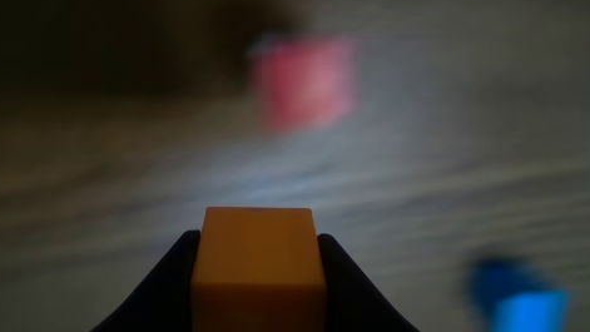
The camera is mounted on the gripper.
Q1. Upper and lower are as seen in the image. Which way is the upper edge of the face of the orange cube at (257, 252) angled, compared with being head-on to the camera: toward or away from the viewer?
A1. away

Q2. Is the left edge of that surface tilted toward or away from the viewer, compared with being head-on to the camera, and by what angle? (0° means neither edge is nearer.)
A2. toward by 2°

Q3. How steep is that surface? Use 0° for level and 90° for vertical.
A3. 81°

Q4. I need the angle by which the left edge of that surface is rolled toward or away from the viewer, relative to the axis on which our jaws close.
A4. toward by 2°

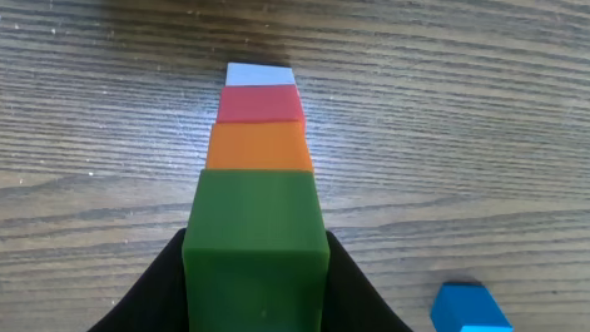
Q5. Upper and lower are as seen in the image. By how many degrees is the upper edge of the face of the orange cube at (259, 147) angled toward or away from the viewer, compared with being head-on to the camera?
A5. away by 55°

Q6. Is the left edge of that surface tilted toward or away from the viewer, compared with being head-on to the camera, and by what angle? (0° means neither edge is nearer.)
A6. toward by 1°

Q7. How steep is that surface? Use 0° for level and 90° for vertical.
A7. 83°

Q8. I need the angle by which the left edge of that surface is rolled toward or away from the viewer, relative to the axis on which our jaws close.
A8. away by 1°

